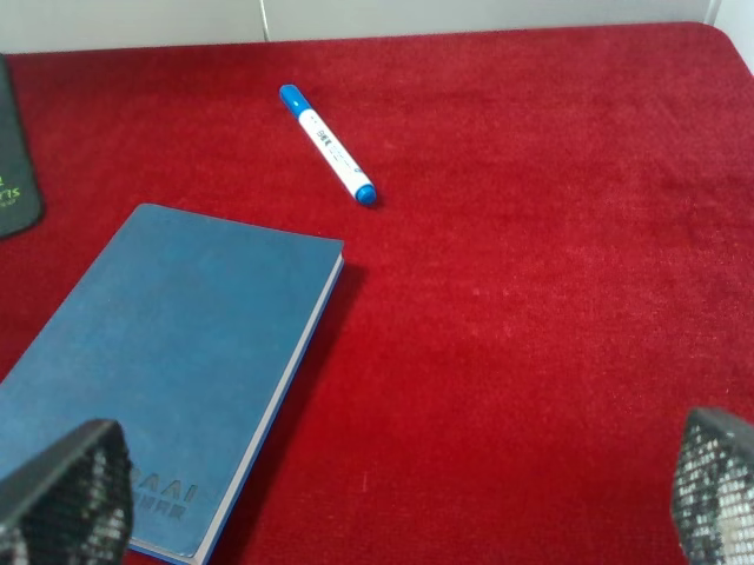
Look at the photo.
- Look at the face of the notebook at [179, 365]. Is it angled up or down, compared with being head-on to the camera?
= up
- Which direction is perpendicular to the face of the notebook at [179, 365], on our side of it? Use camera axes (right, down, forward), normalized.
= (-0.06, -0.64, -0.76)
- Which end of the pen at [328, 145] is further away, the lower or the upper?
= upper
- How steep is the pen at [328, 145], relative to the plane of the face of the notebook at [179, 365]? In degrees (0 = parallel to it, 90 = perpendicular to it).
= 1°
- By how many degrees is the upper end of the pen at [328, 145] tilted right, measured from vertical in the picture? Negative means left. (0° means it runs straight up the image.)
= -37
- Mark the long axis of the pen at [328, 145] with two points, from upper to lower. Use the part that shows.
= [283, 85] and [372, 203]
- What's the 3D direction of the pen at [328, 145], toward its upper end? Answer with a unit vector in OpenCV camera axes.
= (-0.47, -0.67, 0.57)
